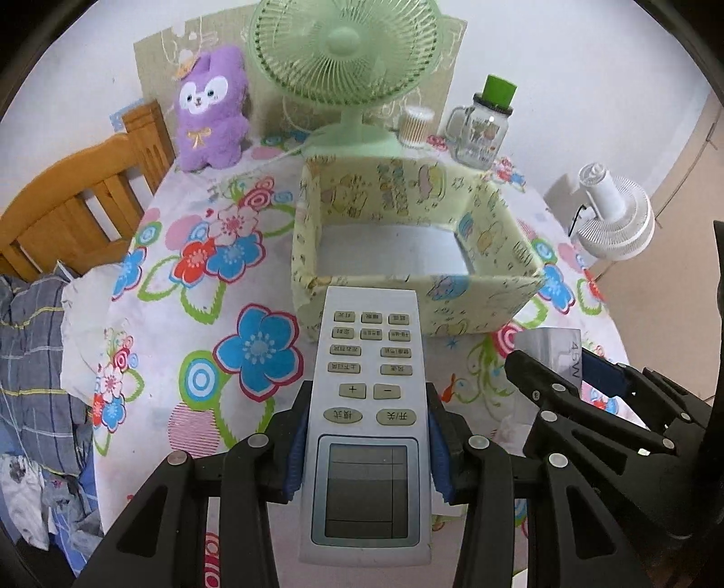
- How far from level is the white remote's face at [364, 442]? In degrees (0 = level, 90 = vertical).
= 11 degrees.
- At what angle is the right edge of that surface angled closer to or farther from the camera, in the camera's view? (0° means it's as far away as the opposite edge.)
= 2 degrees farther from the camera.
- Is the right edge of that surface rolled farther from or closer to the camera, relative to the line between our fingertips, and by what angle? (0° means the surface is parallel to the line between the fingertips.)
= 2 degrees farther from the camera.
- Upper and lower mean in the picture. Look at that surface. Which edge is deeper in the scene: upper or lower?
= The upper edge.
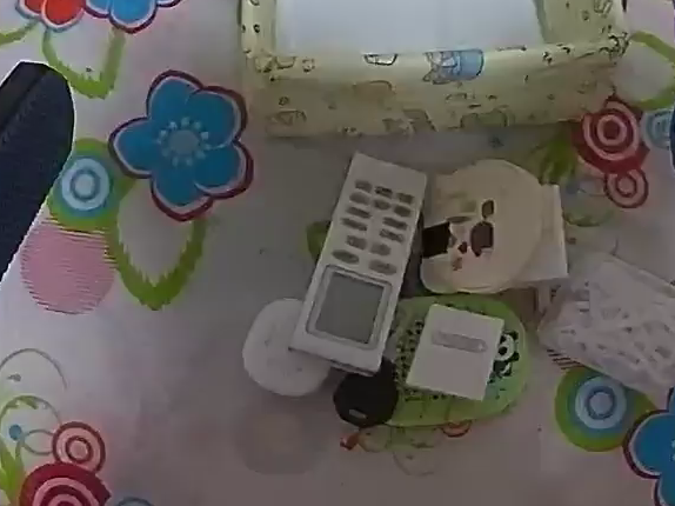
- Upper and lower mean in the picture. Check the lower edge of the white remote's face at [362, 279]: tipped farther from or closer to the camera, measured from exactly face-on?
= Closer to the camera.
